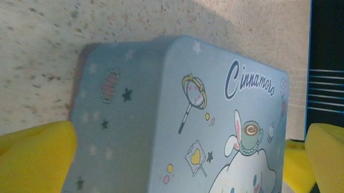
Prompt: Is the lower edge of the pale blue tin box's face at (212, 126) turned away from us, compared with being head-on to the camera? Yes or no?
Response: yes

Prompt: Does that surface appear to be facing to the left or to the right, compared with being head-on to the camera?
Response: to the right

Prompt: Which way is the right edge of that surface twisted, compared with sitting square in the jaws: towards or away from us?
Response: away from us

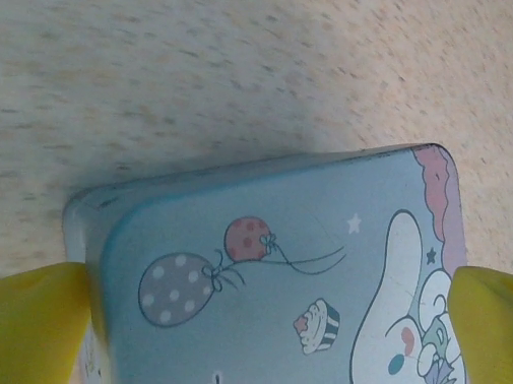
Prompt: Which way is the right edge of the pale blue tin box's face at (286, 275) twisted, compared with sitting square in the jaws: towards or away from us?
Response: away from us

